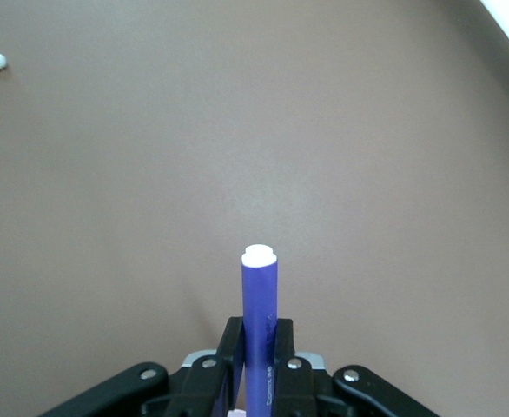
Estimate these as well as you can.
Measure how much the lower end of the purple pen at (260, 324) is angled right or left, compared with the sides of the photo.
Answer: 1 degree left.
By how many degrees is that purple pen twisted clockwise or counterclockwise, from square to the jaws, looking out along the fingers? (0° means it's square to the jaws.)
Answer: 3 degrees clockwise.
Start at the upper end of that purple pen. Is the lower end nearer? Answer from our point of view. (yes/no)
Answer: No.
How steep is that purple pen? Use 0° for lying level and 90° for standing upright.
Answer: 26 degrees.
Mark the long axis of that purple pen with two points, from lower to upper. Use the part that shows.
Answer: (258, 416) and (261, 244)
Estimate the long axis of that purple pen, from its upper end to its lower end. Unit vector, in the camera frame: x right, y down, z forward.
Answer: x=-0.01, y=0.96, z=0.26
